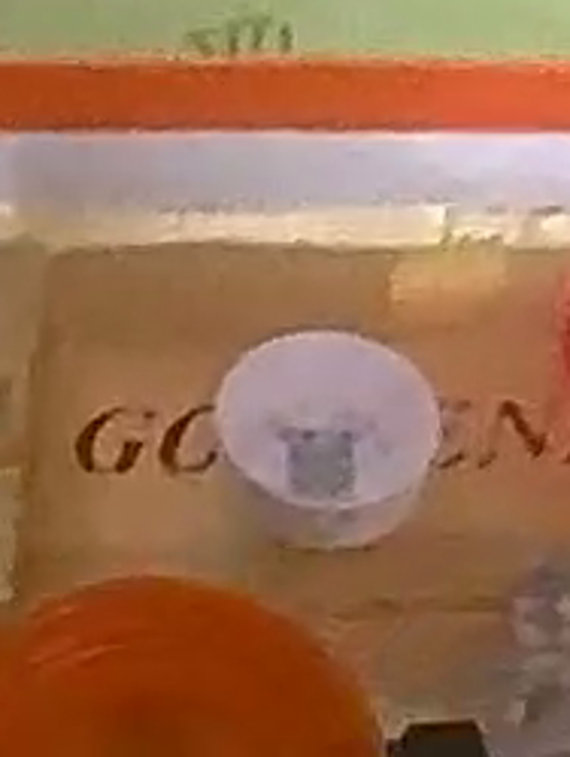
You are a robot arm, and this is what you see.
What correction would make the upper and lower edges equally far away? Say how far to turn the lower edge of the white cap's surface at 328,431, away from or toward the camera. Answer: turn it 37 deg away from the camera
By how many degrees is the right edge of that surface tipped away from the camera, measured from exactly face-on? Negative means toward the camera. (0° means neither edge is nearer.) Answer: 6
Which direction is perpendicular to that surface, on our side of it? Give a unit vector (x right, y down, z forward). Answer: [0.06, -0.62, -0.78]
